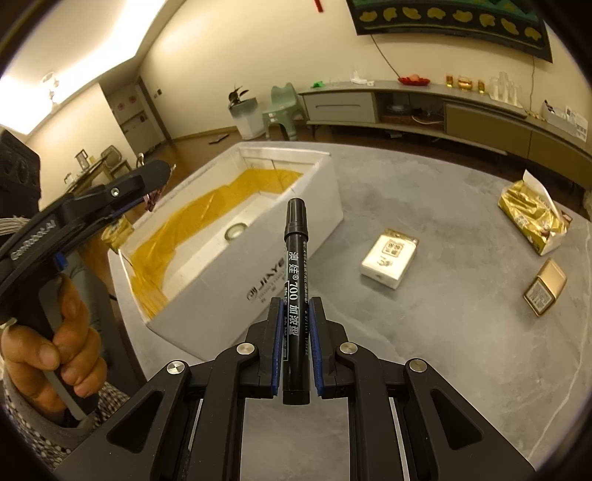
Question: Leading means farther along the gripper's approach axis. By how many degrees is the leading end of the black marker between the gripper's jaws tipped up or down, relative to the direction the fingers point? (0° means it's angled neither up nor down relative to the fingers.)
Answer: 39° up

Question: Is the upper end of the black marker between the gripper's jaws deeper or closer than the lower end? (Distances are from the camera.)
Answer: Deeper

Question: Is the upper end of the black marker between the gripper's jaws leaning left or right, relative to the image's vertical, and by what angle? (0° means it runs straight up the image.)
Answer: 0°

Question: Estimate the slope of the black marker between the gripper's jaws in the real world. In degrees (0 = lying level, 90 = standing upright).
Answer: 8°

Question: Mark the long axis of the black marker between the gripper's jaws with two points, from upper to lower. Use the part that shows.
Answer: 296,198 and 295,404

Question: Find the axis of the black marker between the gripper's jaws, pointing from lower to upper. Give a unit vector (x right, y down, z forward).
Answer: (0.00, -0.80, 0.60)

